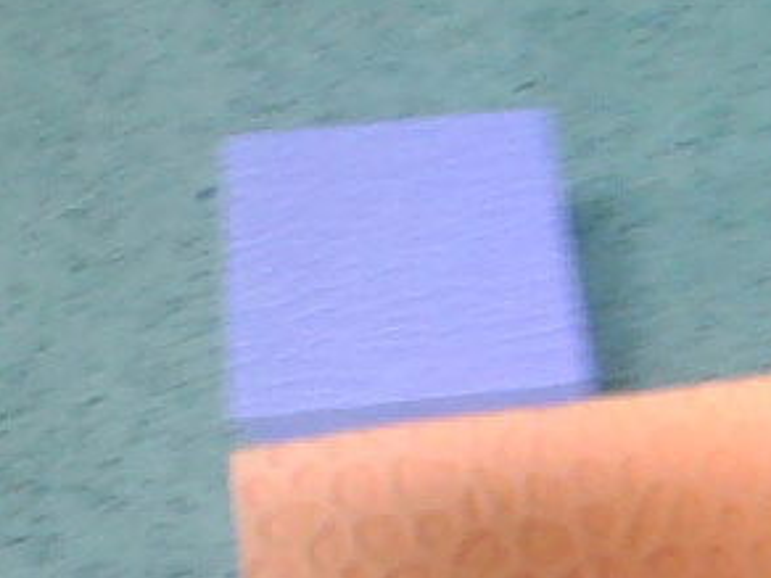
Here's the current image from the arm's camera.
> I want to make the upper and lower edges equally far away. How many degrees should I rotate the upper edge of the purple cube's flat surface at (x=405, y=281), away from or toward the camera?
Turn it 34° toward the camera.
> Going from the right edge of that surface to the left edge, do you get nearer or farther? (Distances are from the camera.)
Farther.
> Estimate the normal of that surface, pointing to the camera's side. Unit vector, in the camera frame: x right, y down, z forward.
[-0.17, -0.55, -0.82]
